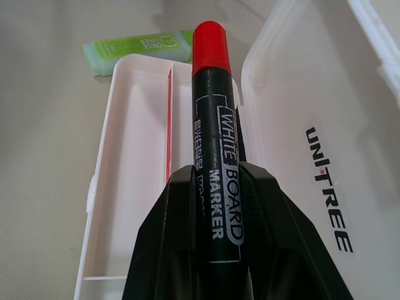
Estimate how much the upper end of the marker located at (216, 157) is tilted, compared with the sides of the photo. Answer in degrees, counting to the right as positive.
-2
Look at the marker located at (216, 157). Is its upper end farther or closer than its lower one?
Farther
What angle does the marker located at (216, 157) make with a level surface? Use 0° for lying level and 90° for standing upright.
4 degrees
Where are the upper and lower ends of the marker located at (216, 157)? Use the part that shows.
(210, 21) and (221, 299)
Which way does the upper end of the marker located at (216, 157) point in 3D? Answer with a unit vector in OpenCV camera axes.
(-0.01, -0.91, 0.40)
